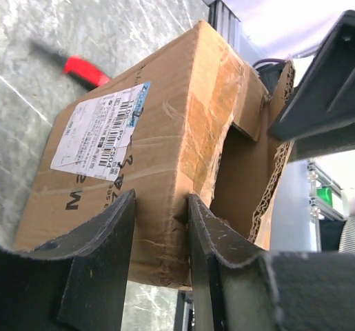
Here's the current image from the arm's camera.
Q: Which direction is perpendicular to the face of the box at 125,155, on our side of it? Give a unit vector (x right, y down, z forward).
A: x=-0.67, y=-0.32, z=-0.67
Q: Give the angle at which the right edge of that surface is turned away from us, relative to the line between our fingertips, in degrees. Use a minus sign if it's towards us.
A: -43
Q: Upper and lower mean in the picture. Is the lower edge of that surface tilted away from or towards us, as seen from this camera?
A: Towards
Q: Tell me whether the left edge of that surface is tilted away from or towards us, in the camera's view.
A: Away
